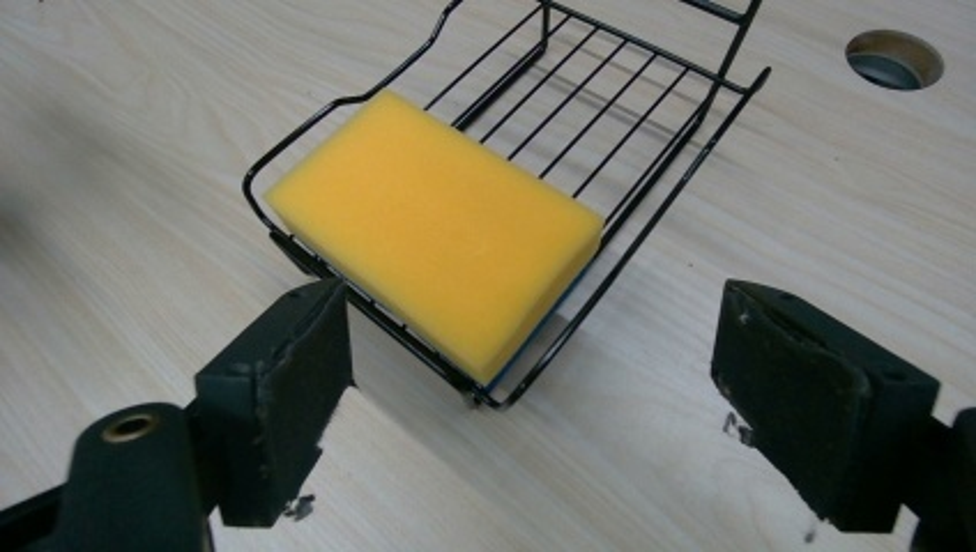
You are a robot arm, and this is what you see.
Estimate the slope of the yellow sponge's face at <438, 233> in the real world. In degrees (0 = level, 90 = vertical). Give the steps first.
Normal (right, down, forward): x=-0.06, y=-0.42, z=-0.91
Up: x=-0.07, y=-0.45, z=-0.89
Result: 2 deg
